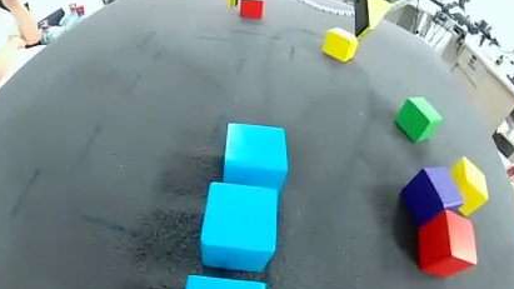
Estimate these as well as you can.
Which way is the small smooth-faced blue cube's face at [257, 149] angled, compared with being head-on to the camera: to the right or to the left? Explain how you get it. Normal (right, down, forward): x=0.15, y=-0.68, z=-0.72
Result: Right
